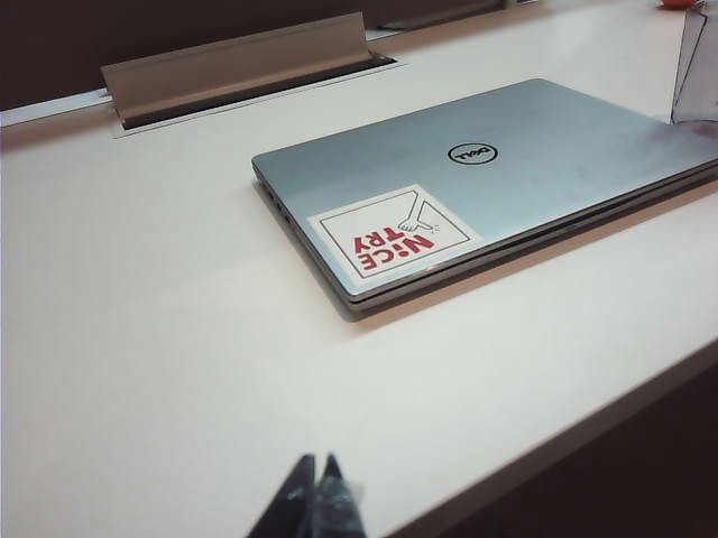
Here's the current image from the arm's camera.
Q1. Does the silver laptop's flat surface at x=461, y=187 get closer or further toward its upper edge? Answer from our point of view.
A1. Further

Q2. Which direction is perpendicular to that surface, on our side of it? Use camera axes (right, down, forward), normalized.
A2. x=-0.10, y=-0.79, z=-0.61

